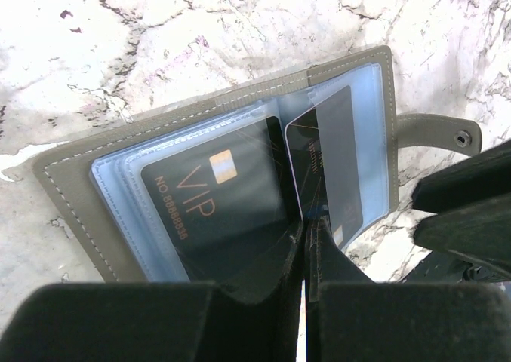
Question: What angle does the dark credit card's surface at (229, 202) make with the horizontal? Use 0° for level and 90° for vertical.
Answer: 1°.

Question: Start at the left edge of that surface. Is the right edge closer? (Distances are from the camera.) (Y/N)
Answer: N

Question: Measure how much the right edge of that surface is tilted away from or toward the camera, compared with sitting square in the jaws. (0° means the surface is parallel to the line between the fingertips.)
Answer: Away by 39°.

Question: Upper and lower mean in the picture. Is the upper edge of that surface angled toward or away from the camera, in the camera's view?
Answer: Toward.

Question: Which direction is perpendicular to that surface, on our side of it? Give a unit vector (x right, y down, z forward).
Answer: (0.48, 0.22, -0.85)

